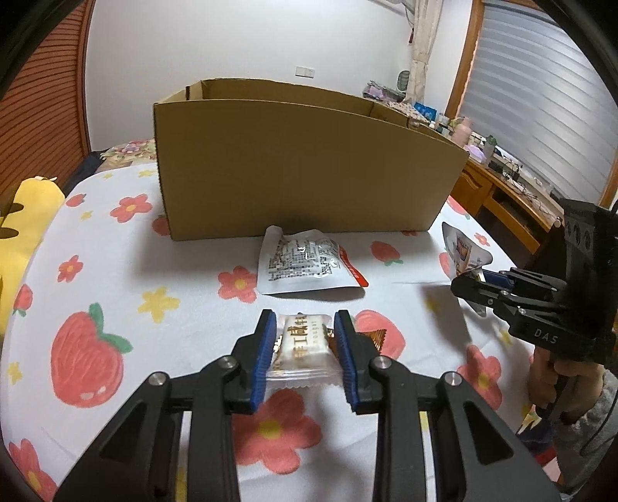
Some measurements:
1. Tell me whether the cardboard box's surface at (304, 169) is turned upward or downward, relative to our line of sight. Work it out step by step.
Normal (right, down, forward): [0.27, 0.73, -0.63]
Result: Downward
